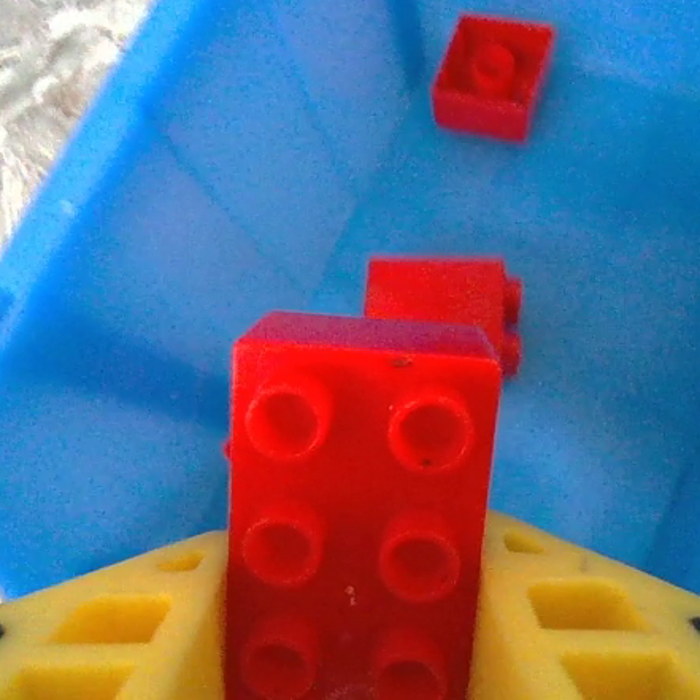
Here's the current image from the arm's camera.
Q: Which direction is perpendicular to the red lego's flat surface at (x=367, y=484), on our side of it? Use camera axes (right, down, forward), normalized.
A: (-0.06, 0.17, -0.98)
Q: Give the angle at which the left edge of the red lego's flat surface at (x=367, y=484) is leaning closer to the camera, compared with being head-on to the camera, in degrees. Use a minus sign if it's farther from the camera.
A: -2
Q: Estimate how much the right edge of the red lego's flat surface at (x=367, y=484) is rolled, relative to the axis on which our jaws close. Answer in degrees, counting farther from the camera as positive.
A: -4
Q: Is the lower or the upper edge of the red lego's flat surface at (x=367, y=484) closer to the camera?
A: the upper edge
